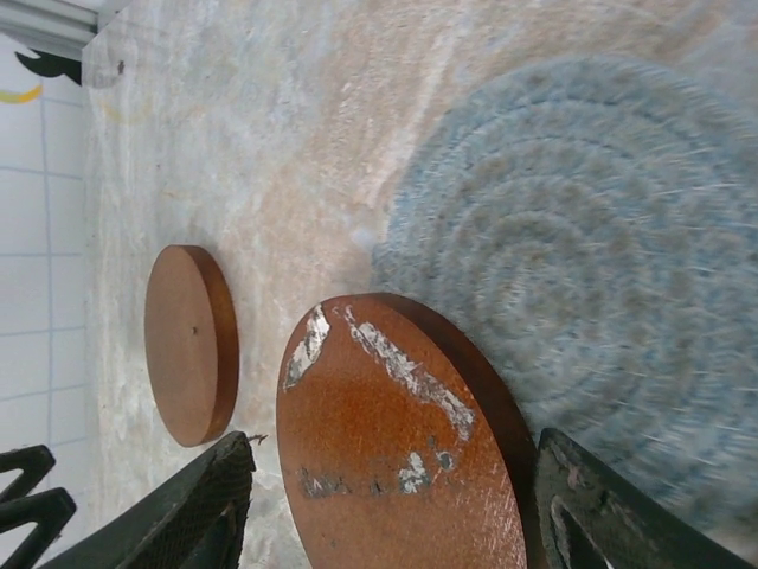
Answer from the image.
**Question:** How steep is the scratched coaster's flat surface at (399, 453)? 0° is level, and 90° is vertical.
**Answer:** 2°

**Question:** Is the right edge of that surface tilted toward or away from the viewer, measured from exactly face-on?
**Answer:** toward the viewer

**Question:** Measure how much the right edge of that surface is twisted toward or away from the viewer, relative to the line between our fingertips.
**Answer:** 48° toward the viewer

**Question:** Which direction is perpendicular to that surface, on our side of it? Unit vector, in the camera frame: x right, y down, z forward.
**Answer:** [-0.77, 0.01, -0.64]

